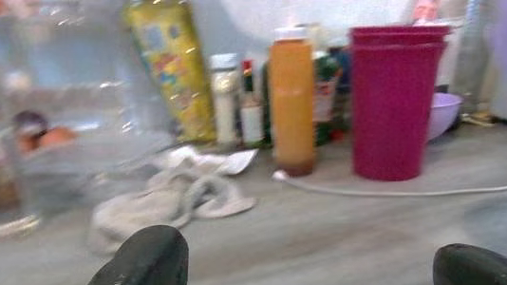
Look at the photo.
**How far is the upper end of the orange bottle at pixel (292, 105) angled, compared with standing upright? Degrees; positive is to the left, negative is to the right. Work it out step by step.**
Ends: upper (290, 27); lower (295, 175)
Axis, lower to upper (right, down, forward): x=-0.07, y=-0.98, z=-0.20
Up: x=-0.08, y=-0.96, z=-0.26
Result: 0

